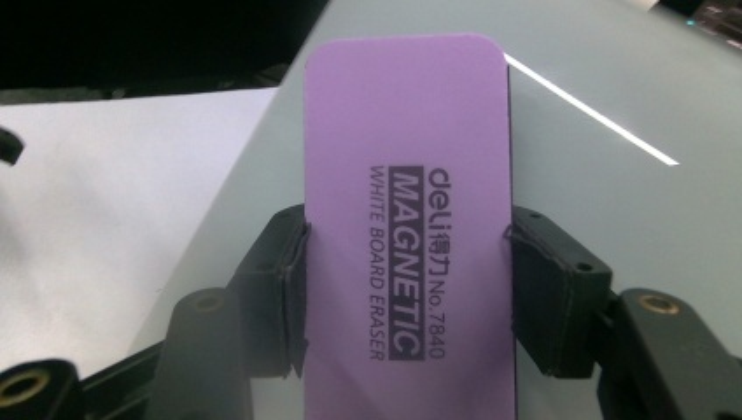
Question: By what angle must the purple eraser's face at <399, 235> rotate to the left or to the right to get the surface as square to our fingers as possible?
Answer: turn it right by 6°

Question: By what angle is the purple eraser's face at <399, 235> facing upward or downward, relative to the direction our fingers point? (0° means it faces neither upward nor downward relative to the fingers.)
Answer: up by 18°

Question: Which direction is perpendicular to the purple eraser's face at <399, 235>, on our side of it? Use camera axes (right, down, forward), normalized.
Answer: x=-0.10, y=-0.02, z=-1.00

